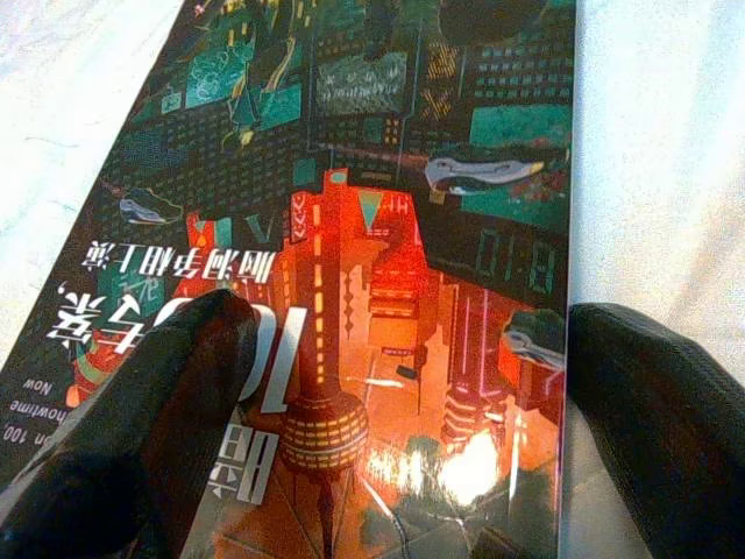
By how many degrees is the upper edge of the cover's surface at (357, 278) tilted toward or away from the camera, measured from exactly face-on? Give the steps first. Normal (right, down, forward): (-0.31, -0.38, -0.88)
Result: Away from the camera by 24 deg
